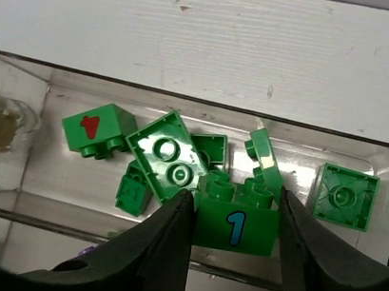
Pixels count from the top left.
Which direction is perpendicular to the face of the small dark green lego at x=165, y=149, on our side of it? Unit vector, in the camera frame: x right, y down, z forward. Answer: (-0.20, -0.09, -0.98)
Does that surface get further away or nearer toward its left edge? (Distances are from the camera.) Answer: Further away
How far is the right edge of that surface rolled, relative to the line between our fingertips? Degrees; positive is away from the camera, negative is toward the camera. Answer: -3
